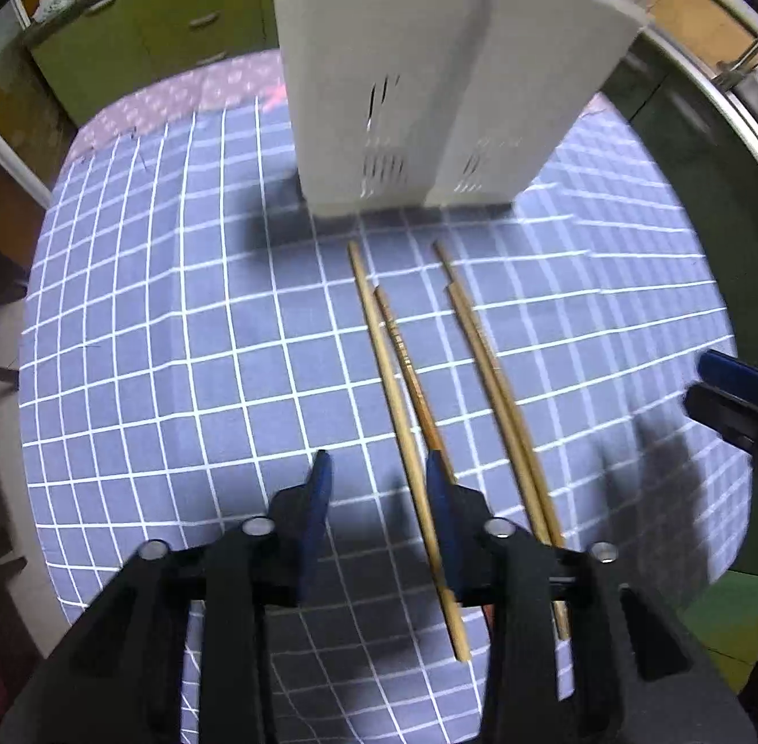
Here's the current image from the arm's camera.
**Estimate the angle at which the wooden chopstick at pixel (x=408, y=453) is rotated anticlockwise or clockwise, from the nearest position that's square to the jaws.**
Anticlockwise by 16°

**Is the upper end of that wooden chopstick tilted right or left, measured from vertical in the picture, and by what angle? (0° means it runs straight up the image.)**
Left by 15°

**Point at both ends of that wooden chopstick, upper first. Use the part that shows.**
(x=350, y=241) and (x=462, y=663)

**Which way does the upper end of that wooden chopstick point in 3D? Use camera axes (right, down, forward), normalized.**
(-0.25, -0.96, 0.15)

